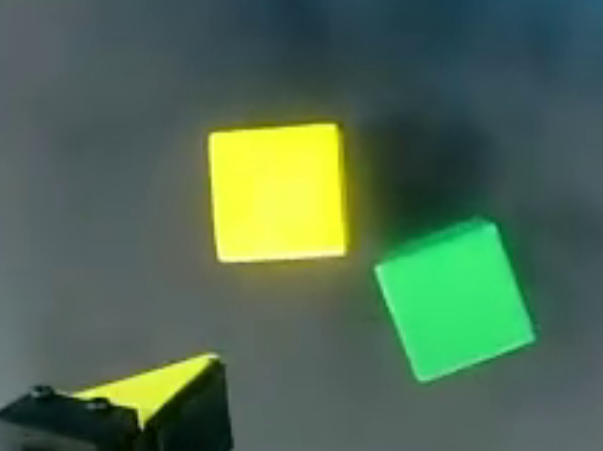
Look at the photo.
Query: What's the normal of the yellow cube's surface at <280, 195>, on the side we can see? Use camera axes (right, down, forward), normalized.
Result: [-0.16, 0.06, -0.98]
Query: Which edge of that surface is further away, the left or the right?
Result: the left edge
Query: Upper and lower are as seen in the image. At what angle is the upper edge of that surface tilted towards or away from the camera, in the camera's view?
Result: 1 degree towards the camera
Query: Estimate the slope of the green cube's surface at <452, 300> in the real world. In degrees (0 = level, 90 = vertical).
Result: 2 degrees
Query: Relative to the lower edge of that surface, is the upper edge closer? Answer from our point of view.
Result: yes
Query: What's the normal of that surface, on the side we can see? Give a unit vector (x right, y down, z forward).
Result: [-0.18, 0.09, -0.98]
